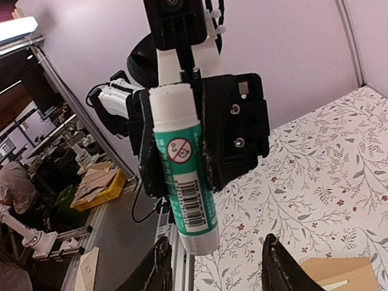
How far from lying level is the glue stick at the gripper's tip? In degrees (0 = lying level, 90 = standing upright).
64°
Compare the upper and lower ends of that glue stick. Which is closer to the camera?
upper
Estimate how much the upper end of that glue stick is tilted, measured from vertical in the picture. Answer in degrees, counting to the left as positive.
12
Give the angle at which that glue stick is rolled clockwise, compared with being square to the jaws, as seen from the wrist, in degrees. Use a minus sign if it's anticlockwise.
-8
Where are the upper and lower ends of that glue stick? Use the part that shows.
[169, 84] and [204, 255]
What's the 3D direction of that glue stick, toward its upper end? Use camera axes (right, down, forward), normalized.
x=-0.17, y=-0.95, z=-0.24
